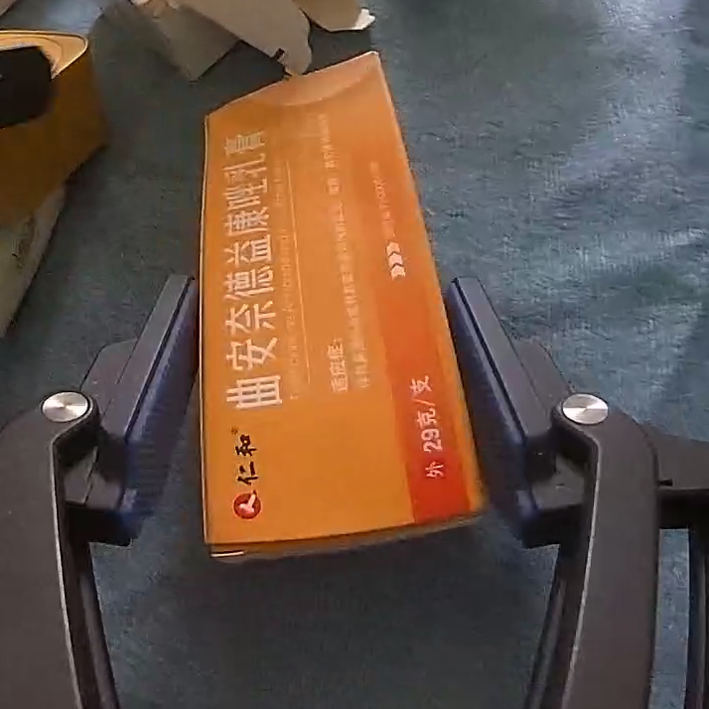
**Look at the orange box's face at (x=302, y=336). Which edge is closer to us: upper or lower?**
lower

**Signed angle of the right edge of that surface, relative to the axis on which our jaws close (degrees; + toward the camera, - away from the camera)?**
10

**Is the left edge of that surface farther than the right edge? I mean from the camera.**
yes

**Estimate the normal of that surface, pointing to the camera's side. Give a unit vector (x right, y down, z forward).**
(-0.11, -0.35, -0.93)

